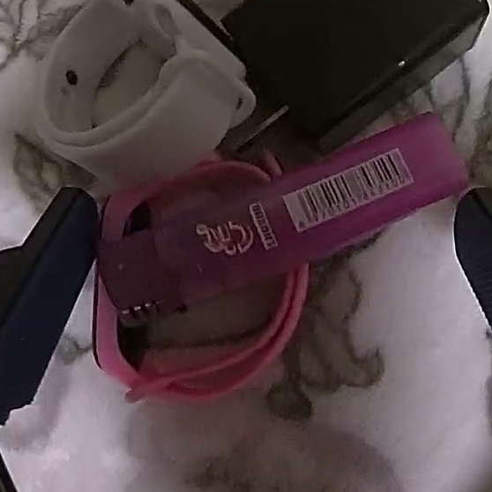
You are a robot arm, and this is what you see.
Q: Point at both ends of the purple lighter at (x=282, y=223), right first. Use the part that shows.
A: (x=455, y=144) and (x=105, y=289)
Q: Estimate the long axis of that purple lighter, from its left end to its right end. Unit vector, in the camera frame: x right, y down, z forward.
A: x=0.92, y=-0.38, z=-0.10
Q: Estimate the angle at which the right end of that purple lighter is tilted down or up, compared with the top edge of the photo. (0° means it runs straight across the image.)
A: up by 23°
